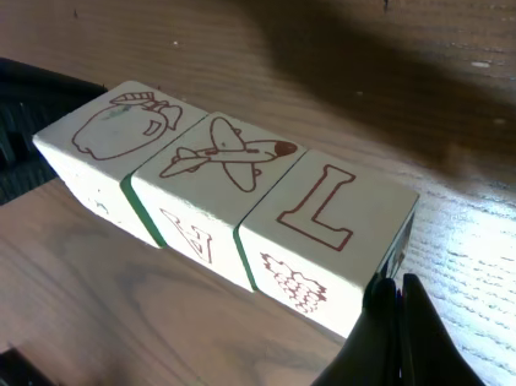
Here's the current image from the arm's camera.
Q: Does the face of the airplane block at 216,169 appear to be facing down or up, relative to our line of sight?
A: up
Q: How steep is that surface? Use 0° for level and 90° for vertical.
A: 60°
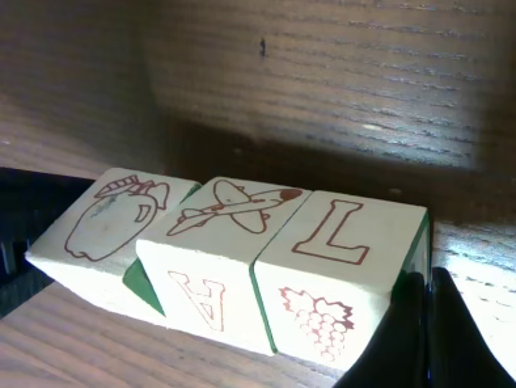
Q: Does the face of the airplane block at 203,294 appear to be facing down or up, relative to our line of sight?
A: down
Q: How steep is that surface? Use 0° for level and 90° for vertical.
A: 16°
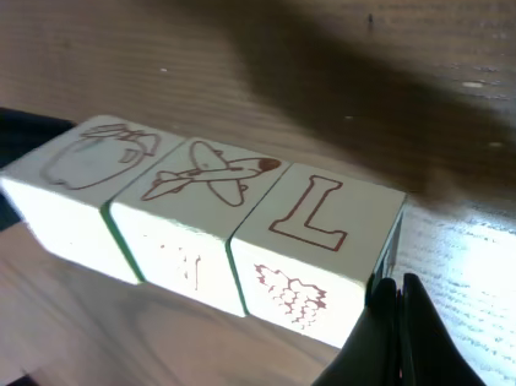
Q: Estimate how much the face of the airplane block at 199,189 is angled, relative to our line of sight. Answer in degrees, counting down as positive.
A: -50
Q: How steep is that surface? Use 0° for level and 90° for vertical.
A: 71°
